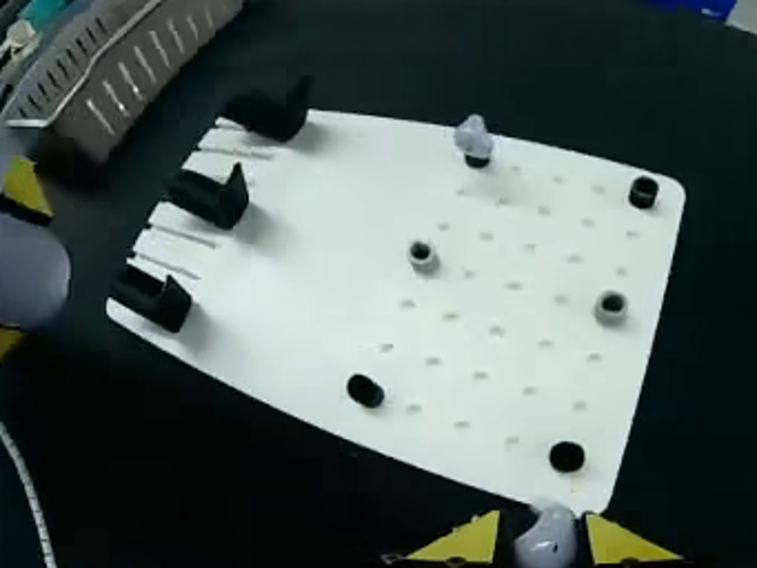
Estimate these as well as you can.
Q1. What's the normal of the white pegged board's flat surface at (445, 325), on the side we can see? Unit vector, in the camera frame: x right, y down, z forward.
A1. x=-0.32, y=-0.44, z=-0.84

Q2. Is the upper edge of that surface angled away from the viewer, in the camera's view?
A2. Yes.

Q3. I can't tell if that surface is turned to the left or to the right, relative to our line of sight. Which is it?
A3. Left.

